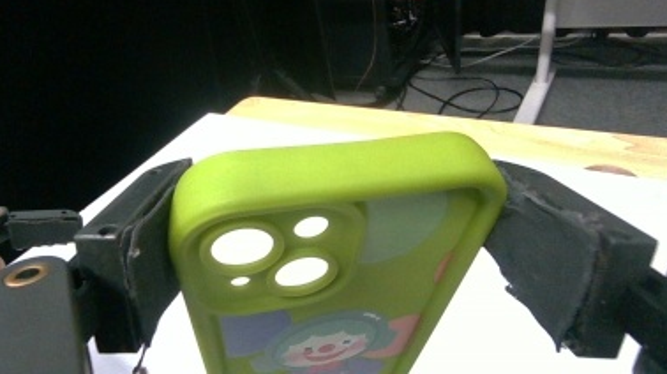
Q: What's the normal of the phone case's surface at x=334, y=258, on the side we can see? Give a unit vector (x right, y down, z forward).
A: [0.24, 0.66, -0.71]
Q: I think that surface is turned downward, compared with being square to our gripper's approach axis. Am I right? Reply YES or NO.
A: YES
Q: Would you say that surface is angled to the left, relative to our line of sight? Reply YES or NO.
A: NO
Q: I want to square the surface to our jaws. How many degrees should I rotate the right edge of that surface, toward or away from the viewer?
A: turn it 10 degrees toward the viewer
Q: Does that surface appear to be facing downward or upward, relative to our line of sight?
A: down
